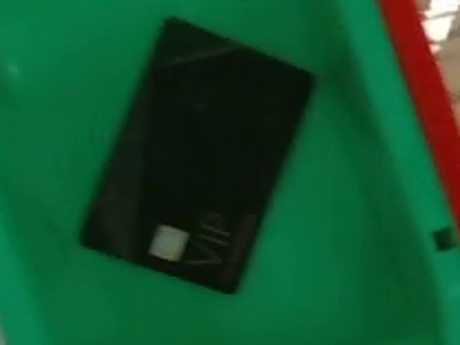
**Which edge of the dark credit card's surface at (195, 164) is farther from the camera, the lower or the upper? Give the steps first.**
Normal (right, down, forward): [-0.07, -0.16, -0.98]
Result: Upper

